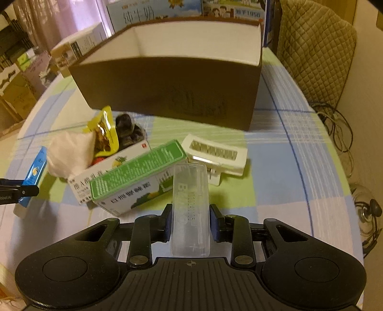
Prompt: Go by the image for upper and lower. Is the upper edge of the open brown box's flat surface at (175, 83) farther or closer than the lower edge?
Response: closer

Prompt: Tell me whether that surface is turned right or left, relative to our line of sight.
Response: left

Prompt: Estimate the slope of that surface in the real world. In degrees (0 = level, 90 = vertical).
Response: 89 degrees

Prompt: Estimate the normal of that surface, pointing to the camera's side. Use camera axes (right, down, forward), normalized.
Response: (-0.31, 0.81, -0.49)

